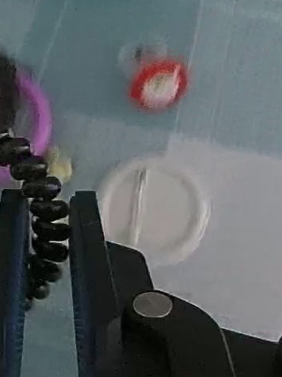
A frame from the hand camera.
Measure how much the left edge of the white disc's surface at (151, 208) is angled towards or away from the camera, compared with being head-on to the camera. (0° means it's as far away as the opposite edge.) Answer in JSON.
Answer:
{"direction": "away", "degrees": 2}
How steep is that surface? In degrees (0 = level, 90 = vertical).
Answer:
0°.
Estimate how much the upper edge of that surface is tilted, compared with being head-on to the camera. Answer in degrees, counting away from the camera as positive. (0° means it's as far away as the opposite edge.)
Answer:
9
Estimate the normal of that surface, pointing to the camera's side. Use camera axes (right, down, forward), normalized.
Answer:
x=-0.05, y=-0.20, z=-0.98
